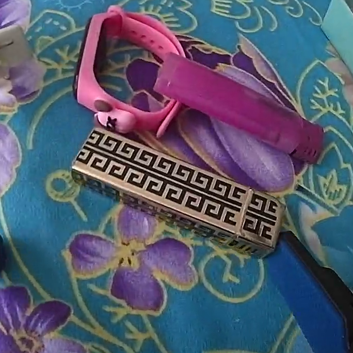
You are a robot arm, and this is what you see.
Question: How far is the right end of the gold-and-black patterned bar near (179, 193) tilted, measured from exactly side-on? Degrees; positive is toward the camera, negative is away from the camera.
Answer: 1

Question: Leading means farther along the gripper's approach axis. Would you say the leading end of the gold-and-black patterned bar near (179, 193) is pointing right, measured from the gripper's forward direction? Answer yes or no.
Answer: No.

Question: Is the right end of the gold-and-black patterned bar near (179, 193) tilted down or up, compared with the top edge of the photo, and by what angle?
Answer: 24 deg down.

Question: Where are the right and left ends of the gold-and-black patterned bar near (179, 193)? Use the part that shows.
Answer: (279, 236) and (79, 147)

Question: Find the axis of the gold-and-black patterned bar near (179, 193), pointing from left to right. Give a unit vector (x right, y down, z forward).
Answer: x=0.91, y=0.41, z=-0.04

